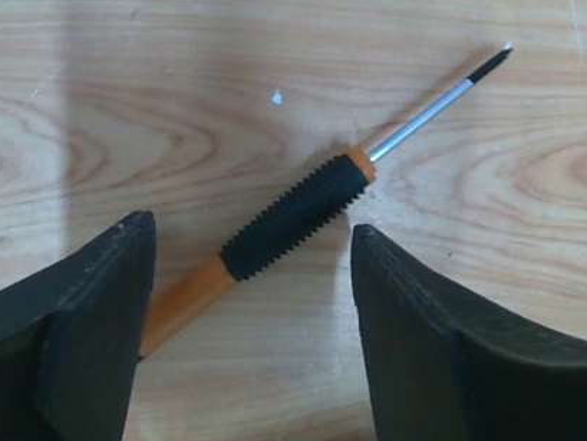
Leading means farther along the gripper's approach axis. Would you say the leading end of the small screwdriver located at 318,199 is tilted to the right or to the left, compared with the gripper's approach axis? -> Right
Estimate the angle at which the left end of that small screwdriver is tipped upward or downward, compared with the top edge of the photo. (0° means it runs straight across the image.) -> 38 degrees down
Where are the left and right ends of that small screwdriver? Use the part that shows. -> 131,342 and 512,49
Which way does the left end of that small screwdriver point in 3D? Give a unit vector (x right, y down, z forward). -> [-0.79, 0.61, -0.01]
